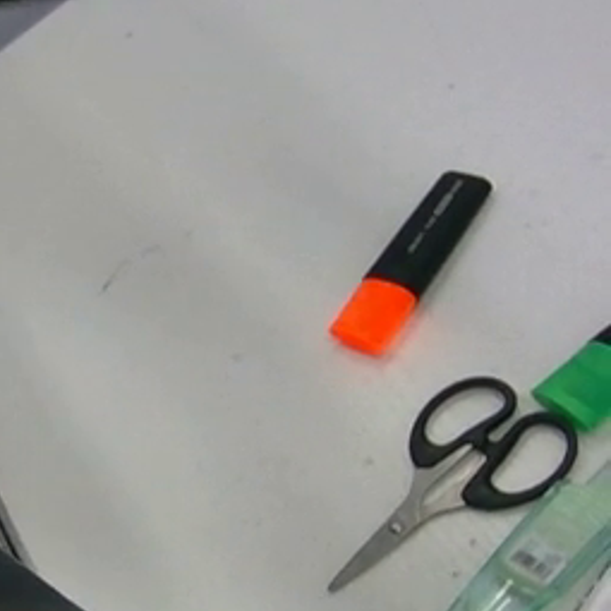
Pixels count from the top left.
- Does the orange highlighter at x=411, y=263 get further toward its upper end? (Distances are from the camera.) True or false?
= True
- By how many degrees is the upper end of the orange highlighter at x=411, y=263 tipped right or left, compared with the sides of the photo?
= 35° right
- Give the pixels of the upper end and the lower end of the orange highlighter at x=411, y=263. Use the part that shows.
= x=473, y=174 and x=352, y=348
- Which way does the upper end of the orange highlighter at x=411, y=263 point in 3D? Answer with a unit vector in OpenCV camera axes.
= x=0.50, y=-0.77, z=0.40
